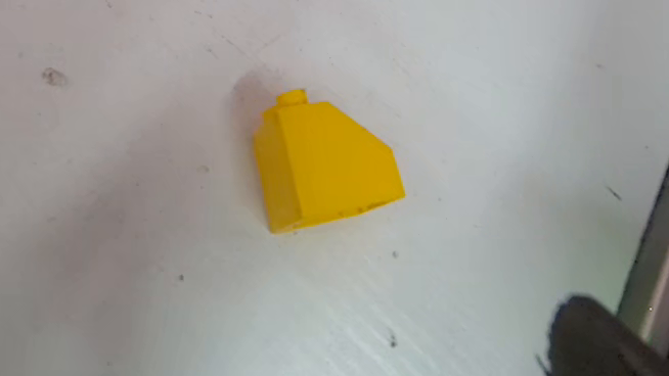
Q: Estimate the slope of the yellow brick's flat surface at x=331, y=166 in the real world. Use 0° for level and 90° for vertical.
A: 3°
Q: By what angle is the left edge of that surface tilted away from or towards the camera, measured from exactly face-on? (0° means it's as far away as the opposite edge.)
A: 19° towards
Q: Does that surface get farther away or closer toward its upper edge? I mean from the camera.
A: farther away
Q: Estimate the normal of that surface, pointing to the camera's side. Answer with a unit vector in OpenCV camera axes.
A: (0.32, -0.19, -0.93)
